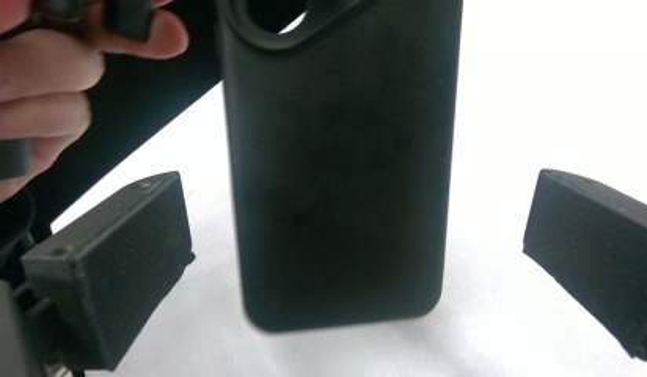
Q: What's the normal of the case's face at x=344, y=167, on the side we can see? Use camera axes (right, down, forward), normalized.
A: x=0.05, y=0.23, z=-0.97
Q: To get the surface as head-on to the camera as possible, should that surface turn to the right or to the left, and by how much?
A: Turn it to the left by 6°.
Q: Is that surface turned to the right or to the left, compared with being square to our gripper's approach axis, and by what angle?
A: To the right by 4°.
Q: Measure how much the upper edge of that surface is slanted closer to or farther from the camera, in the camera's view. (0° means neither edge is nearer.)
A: Closer to the camera by 10°.
